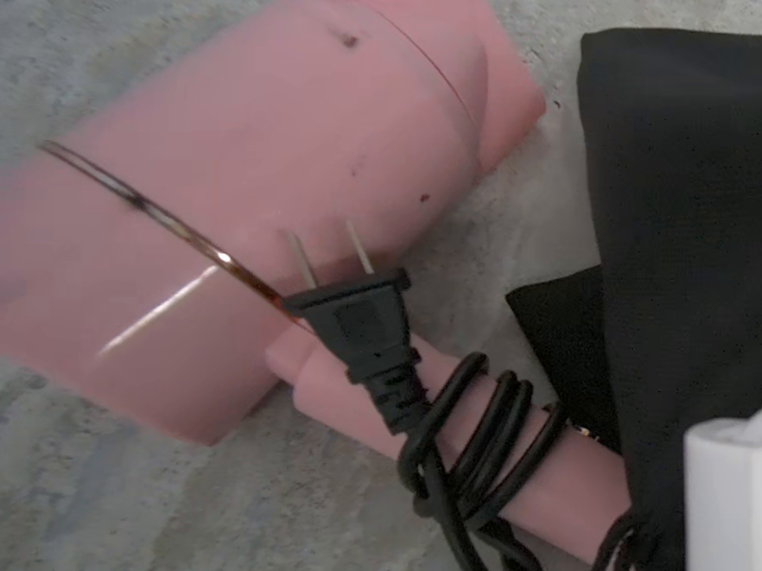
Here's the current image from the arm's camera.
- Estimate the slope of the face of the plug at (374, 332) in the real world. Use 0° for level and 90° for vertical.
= 23 deg
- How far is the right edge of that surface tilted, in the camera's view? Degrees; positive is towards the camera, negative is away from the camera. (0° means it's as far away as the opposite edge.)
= 11
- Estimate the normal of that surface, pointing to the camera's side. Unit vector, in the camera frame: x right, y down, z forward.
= [-0.18, -0.05, -0.98]
